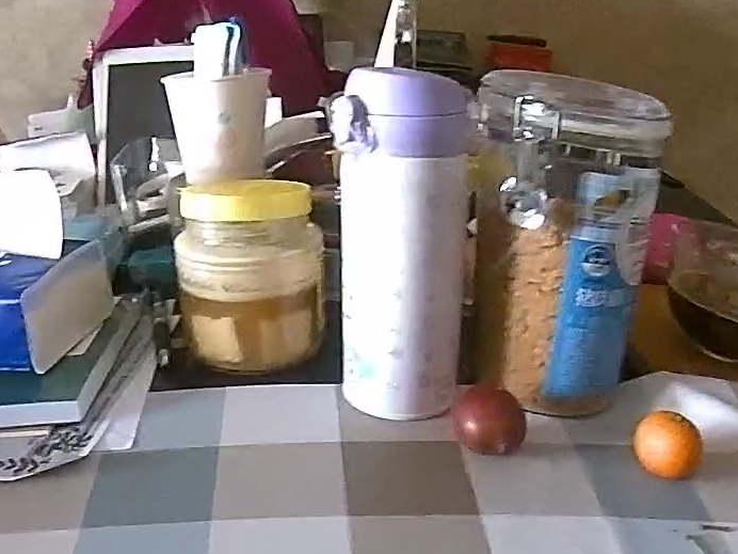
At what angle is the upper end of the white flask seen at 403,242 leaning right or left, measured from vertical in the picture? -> 0°
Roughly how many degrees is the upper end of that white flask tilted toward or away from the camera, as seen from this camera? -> toward by 18°
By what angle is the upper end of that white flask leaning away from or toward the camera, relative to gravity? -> away by 2°
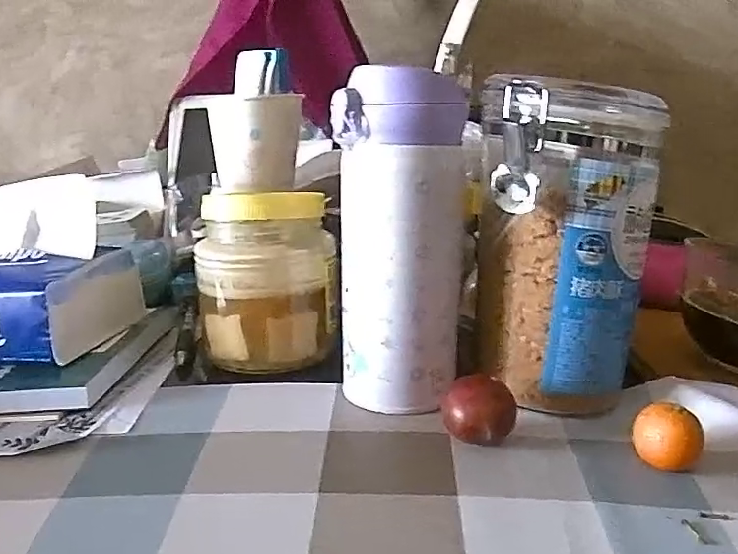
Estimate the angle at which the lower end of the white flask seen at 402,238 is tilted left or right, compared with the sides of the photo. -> left by 1°
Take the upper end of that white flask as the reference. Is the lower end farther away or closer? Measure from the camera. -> farther away
